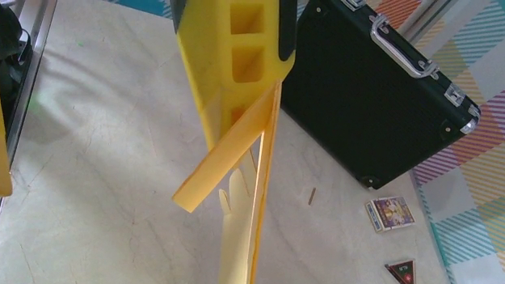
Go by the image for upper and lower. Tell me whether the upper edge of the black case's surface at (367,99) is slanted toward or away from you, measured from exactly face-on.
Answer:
toward
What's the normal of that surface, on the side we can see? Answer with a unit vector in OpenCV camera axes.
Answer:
[-0.60, 0.49, -0.63]
